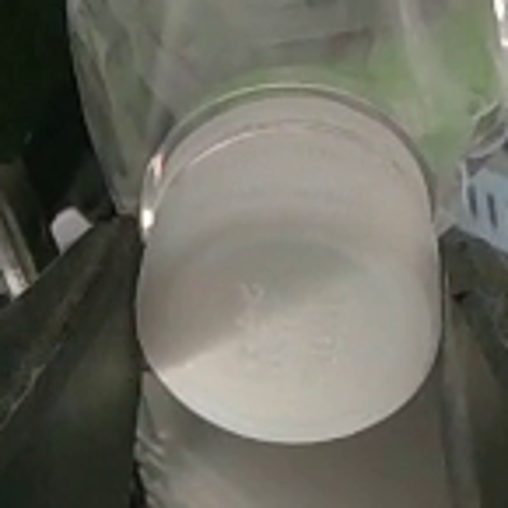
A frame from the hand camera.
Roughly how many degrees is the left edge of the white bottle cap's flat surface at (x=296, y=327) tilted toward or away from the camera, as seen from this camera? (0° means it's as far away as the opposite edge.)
5° away
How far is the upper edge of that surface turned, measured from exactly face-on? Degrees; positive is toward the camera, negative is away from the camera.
28
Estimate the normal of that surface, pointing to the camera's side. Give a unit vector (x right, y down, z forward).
(-0.10, 0.42, -0.90)
